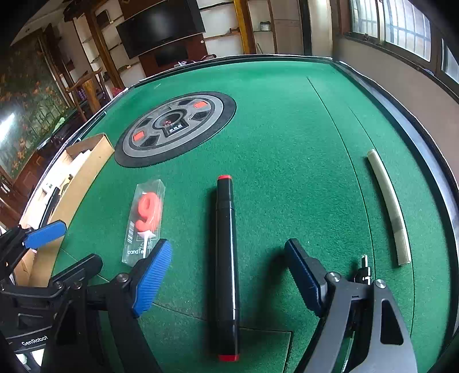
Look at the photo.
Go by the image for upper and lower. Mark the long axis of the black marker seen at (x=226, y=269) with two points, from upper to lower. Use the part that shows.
(x=225, y=175) and (x=228, y=361)

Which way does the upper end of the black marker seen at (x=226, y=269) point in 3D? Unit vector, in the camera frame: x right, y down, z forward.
[-0.02, -0.77, 0.64]

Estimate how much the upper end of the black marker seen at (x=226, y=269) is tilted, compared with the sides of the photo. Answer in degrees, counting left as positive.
1

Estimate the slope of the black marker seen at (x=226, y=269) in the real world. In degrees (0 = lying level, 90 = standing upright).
1°.

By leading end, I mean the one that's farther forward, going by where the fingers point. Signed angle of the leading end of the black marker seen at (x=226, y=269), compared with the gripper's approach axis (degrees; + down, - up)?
-37

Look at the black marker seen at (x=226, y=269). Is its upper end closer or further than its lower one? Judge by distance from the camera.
Further.

